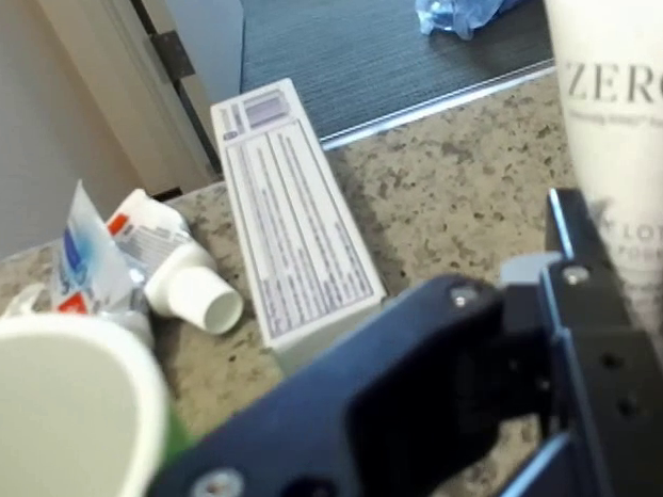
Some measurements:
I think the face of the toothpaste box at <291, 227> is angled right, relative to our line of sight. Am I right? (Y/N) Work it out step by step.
Normal (right, down, forward): [-0.29, -0.73, -0.62]
Result: N
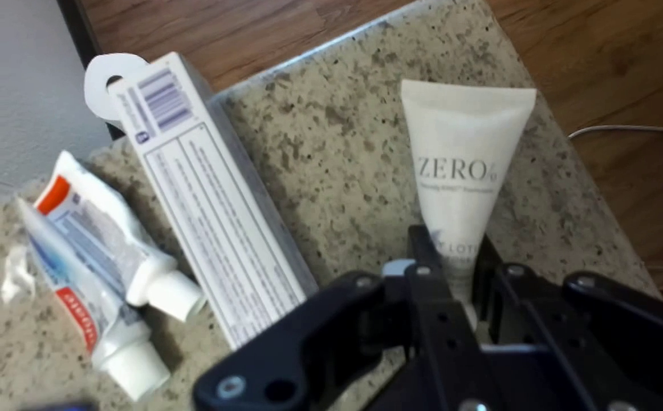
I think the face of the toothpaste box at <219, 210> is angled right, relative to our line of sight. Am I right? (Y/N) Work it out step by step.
Normal (right, down, forward): [-0.12, -0.18, -0.98]
Result: N
